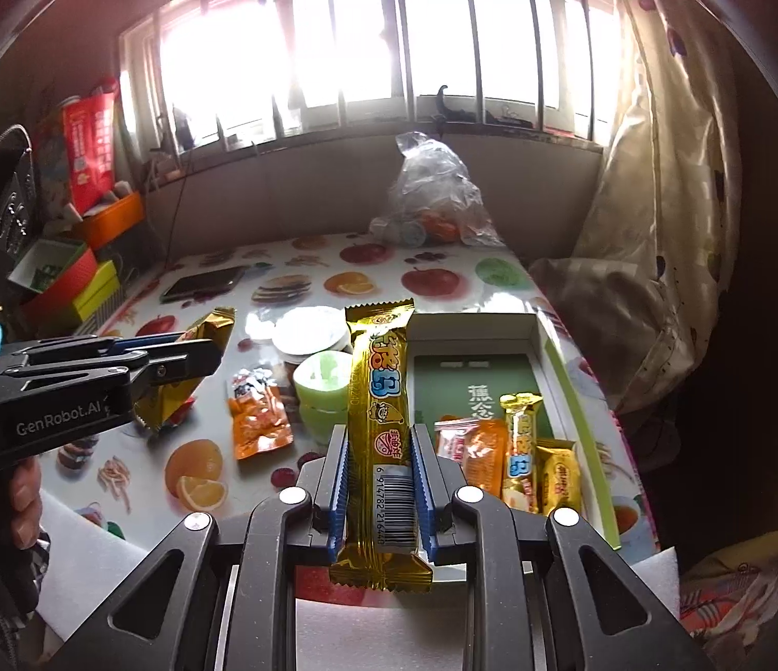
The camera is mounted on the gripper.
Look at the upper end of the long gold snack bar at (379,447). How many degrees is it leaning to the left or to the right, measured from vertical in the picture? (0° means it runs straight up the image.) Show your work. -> Ends: upper (377,300); lower (381,592)
Result: Left by 1 degree.
